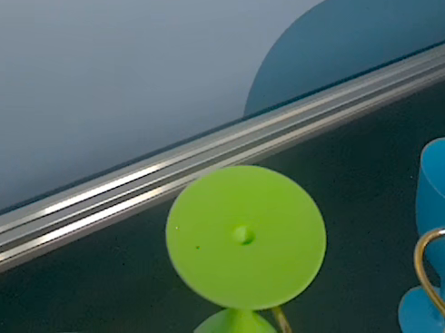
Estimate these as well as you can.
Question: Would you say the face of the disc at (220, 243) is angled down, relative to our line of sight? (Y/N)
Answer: N

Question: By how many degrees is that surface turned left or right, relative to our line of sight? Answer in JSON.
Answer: {"direction": "right", "degrees": 4}

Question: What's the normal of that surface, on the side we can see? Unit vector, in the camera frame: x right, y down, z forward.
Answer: x=0.05, y=-0.76, z=-0.65

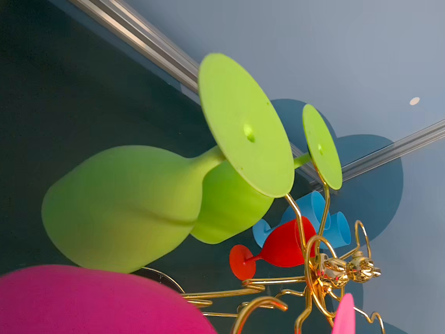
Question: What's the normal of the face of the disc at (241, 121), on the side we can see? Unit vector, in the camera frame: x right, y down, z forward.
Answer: x=0.66, y=-0.42, z=-0.62

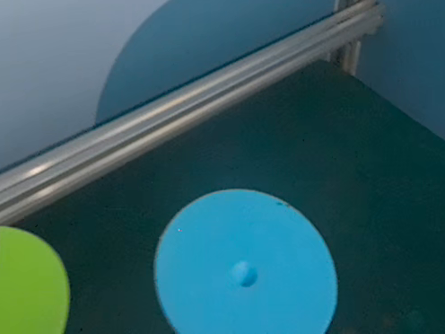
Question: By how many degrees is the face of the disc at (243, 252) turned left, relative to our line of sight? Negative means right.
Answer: -10

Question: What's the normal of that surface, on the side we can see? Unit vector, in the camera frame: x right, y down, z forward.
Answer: x=0.13, y=-0.68, z=-0.73

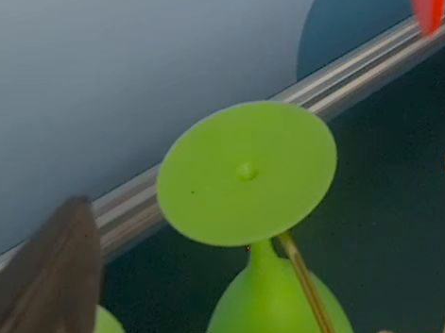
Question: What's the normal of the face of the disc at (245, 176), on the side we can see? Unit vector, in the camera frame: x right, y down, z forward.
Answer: x=-0.16, y=-0.74, z=-0.66

